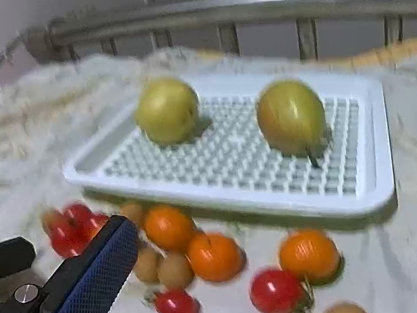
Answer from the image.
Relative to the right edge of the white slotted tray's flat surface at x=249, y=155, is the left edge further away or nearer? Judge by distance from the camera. Further away
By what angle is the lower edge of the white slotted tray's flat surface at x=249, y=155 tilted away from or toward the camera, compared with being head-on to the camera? Toward by 56°
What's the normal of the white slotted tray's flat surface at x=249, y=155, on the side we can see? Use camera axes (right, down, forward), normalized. x=-0.20, y=-0.82, z=-0.54
